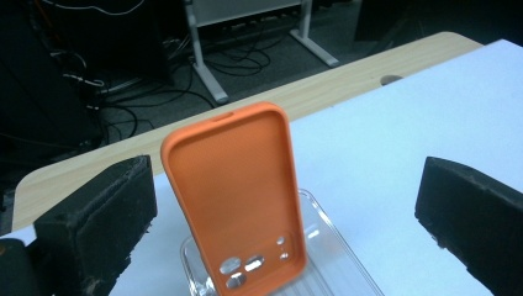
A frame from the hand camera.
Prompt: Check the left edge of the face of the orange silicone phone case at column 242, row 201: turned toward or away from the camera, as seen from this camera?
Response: Toward the camera

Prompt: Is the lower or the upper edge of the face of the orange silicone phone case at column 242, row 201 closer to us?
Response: The upper edge

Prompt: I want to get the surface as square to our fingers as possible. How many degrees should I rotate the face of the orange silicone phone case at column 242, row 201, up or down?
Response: Turn it 9 degrees up

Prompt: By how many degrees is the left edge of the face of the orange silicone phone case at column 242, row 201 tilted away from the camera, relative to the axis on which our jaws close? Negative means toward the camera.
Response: -24

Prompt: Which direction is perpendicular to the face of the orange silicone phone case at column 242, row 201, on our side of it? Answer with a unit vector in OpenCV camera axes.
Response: (0.40, 0.41, -0.82)

